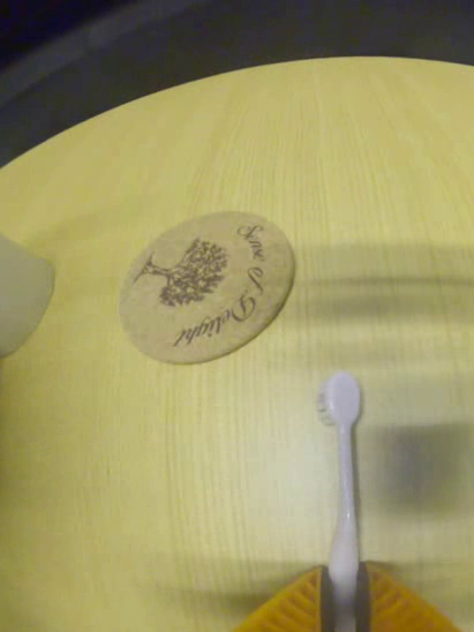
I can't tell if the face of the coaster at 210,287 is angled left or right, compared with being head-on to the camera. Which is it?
left
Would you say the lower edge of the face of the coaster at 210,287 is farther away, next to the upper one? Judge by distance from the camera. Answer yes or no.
no
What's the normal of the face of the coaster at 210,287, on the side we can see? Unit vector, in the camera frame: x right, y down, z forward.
[-0.31, -0.41, -0.86]
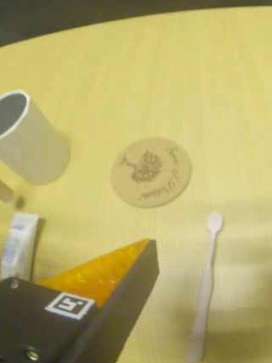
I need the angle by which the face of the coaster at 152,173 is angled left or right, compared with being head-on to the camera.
left by 16 degrees
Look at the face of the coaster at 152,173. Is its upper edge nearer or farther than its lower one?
farther
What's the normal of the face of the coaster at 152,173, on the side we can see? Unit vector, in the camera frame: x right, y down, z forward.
[-0.29, -0.45, -0.85]
